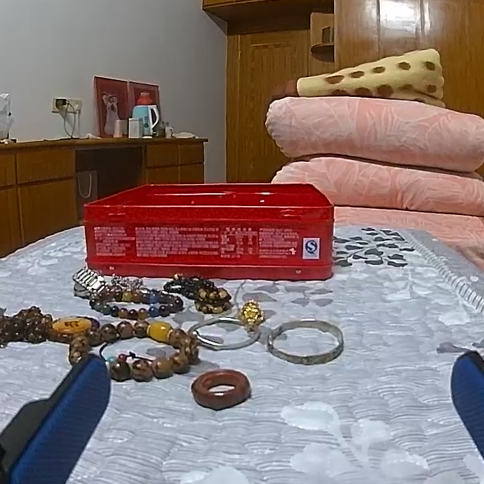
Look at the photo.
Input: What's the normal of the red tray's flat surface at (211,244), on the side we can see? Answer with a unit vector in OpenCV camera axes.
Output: (-0.07, 0.21, -0.98)
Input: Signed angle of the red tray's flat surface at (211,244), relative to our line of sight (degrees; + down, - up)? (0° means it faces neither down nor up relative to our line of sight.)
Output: 13
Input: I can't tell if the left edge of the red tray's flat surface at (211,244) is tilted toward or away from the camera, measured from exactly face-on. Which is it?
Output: Away from the camera.
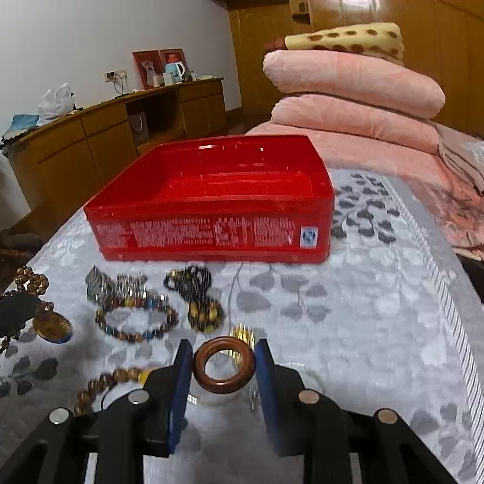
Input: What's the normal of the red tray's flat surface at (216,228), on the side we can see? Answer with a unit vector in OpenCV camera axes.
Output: (-0.11, 0.57, -0.81)
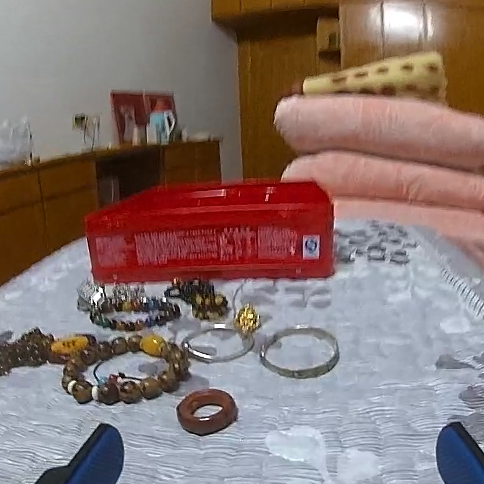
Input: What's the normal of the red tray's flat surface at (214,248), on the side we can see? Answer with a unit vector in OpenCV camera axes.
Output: (-0.11, 0.24, -0.96)
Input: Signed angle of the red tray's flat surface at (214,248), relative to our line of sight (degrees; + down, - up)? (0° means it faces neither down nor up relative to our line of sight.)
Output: 15
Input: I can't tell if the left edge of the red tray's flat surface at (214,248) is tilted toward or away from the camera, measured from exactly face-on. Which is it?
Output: Away from the camera.
